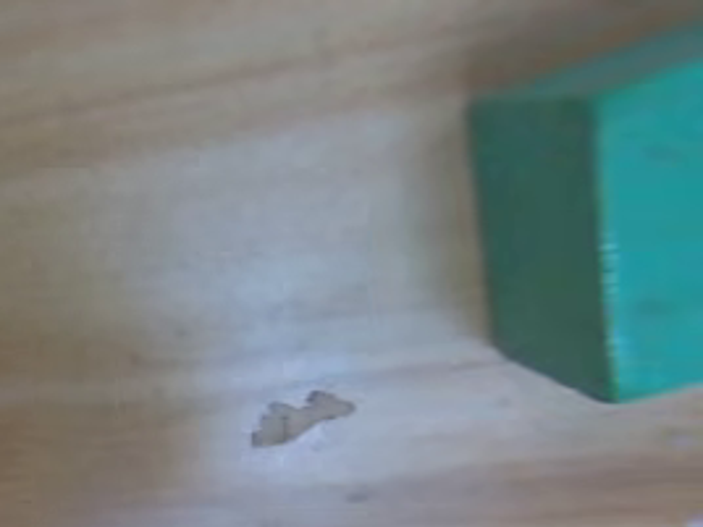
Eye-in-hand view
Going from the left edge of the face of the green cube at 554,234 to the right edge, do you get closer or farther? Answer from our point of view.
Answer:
closer
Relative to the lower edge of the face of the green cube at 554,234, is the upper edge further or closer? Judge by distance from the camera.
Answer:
closer
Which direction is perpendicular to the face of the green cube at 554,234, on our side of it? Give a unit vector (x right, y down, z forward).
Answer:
x=-0.94, y=0.24, z=-0.23
